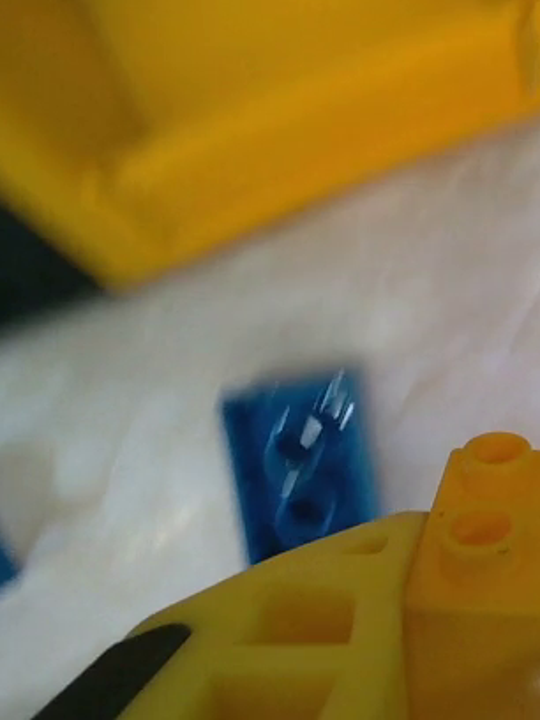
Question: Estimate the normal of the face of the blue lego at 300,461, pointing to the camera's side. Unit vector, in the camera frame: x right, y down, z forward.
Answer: [-0.28, 0.10, -0.96]

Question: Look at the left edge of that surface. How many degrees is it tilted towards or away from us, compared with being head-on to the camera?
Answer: 14° away from us

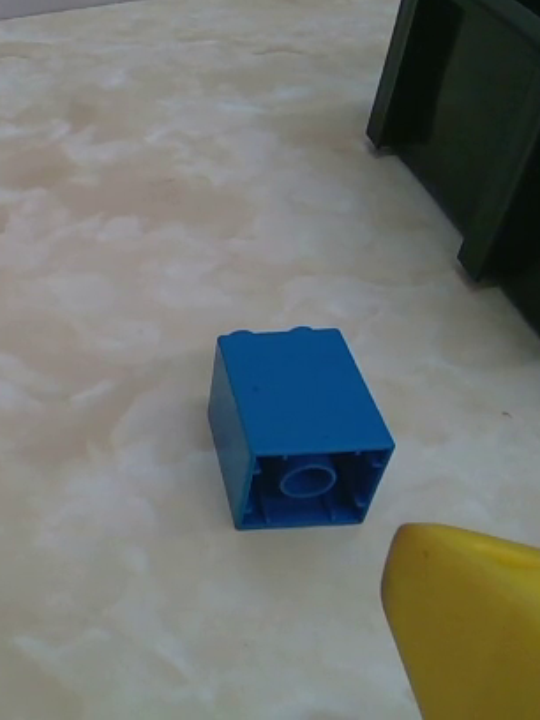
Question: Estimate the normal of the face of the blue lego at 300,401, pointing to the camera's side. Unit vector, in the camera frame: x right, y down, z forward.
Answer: [0.14, -0.69, -0.71]

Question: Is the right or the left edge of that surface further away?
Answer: the right edge

